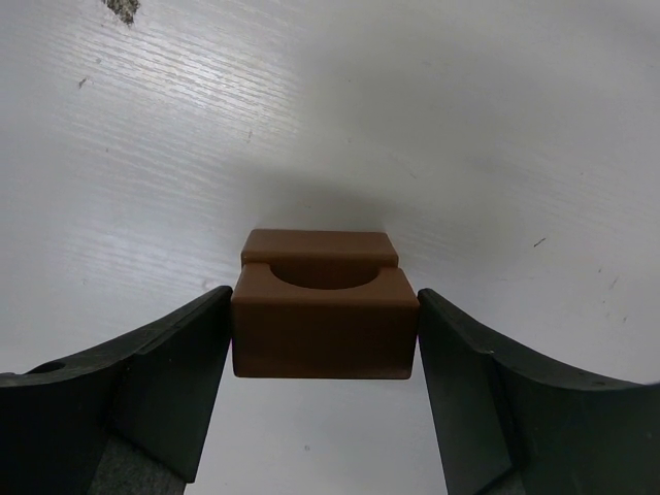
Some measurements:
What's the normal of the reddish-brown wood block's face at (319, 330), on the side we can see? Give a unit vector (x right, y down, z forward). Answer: x=0.04, y=0.32, z=-0.95
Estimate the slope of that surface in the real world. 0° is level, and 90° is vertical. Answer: 2°
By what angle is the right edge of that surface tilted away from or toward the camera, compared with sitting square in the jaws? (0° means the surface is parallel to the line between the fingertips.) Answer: away from the camera by 4°
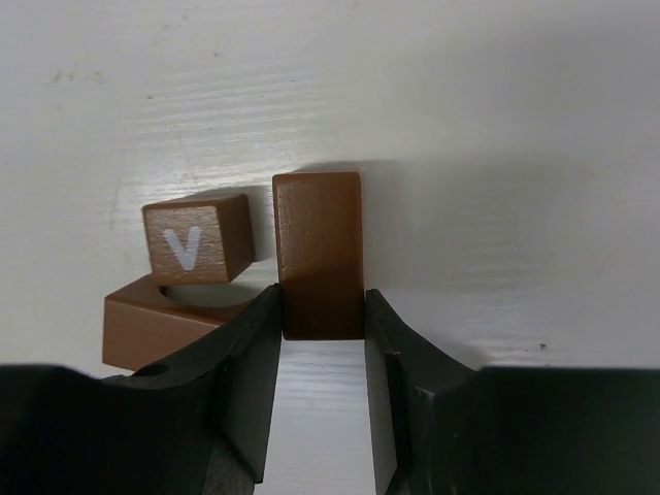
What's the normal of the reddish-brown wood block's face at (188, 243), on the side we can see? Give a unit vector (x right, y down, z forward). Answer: x=-0.14, y=0.24, z=-0.96
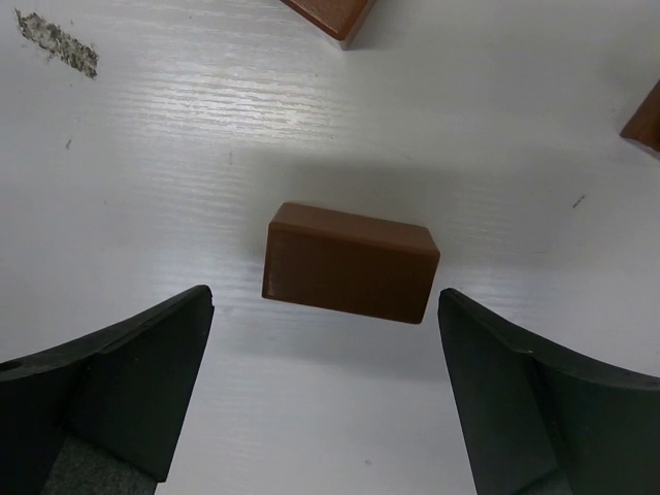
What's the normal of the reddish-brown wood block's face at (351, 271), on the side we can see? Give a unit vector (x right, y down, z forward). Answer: x=-0.07, y=0.33, z=-0.94
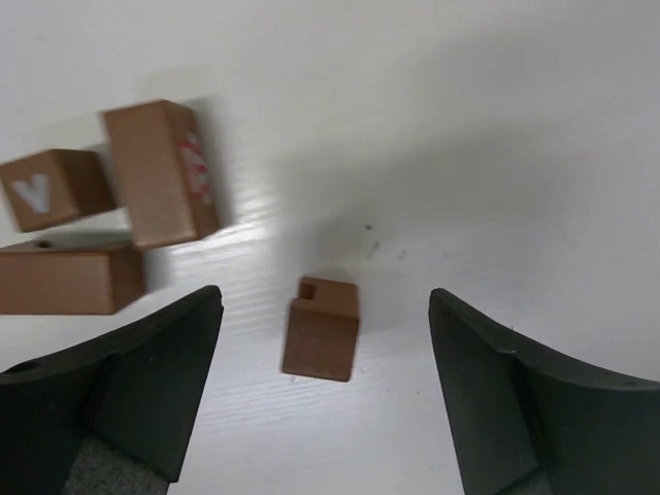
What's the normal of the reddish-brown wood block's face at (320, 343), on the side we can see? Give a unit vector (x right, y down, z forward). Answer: x=-0.06, y=0.14, z=-0.99
